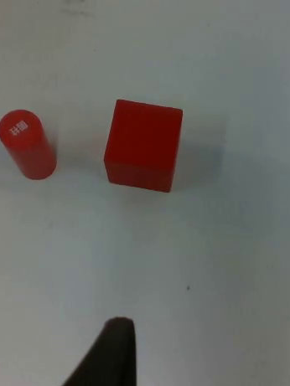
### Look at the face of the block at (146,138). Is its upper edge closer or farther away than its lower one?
farther away

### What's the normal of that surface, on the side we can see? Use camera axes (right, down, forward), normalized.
x=-0.03, y=-0.33, z=-0.94

